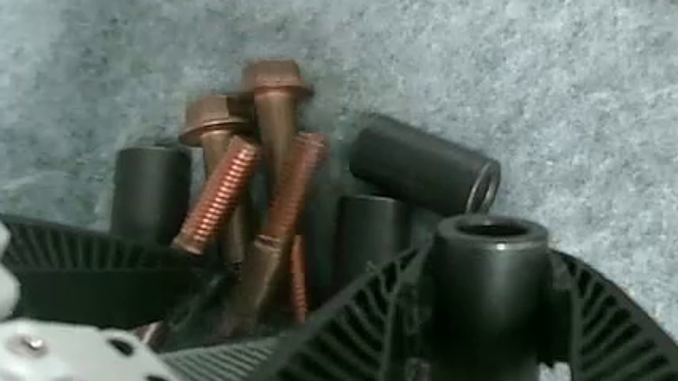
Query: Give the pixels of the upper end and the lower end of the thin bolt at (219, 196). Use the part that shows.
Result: (251, 142) and (187, 252)
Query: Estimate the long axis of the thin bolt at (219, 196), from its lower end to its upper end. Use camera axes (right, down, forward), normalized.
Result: [0.47, -0.87, -0.13]
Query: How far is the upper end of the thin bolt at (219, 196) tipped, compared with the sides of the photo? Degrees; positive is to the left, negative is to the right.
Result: -30
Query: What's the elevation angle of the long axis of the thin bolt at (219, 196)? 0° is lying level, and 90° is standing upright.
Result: 5 degrees
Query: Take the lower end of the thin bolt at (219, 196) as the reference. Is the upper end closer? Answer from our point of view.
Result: Yes
